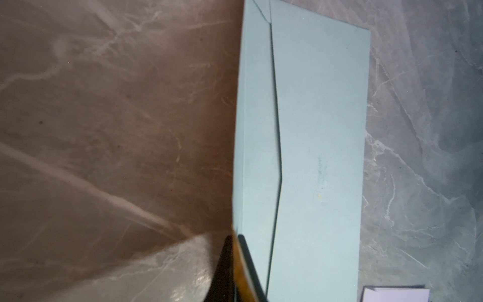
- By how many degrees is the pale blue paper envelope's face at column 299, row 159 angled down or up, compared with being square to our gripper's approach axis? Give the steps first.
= Normal (right, down, forward): [0.36, 0.07, -0.93]
Fingers: [-0.03, -0.47, 0.88]
Result: up by 24 degrees
